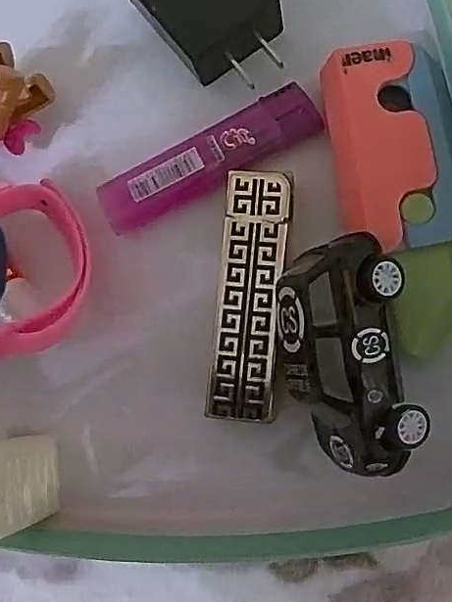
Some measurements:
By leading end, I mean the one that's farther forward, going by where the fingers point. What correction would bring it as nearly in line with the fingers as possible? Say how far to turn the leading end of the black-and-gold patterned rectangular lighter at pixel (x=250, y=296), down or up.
Turn it down by 49°.
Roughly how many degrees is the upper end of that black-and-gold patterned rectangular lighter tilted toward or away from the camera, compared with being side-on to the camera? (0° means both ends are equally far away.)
Away by 3°.
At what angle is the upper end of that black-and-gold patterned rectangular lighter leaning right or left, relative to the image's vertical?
Right by 6°.
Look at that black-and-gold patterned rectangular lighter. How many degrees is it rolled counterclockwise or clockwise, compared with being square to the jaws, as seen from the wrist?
Clockwise by 8°.
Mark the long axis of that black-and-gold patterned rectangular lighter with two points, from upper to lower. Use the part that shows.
(x=263, y=171) and (x=236, y=420)
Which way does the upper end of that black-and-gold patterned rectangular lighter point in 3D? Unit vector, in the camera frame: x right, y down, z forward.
[0.11, -0.99, 0.04]
